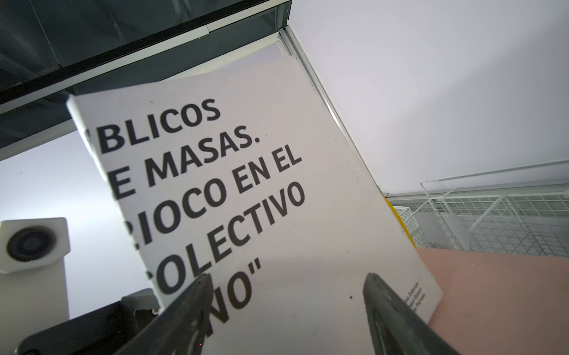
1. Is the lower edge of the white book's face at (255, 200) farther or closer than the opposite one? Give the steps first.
Normal (right, down, forward): (0.36, -0.30, -0.88)
Result: Closer
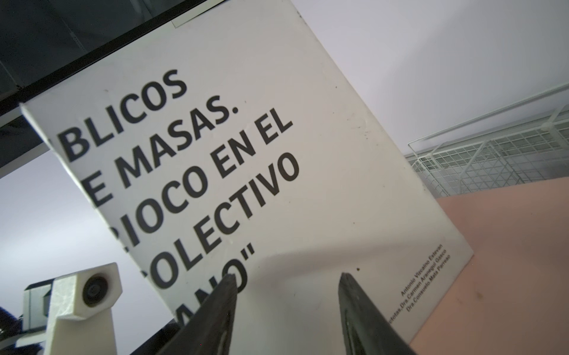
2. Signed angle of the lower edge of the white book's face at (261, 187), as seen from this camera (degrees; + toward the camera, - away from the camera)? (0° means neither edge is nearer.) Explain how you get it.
Normal (right, down, forward): (0.14, -0.15, -0.98)
Result: 6
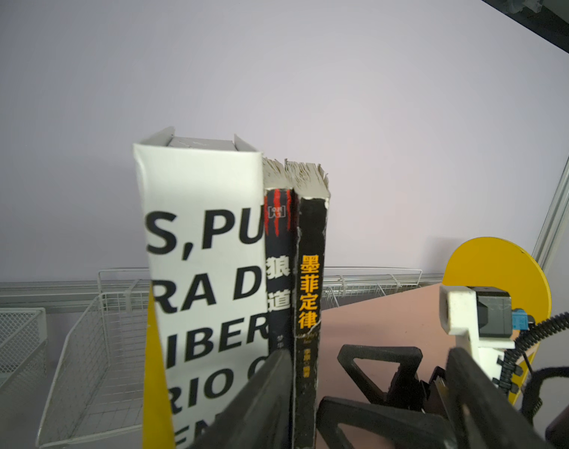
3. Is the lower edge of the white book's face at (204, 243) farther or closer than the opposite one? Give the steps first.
Normal (right, down, forward): (0.23, 0.37, -0.90)
Result: Farther
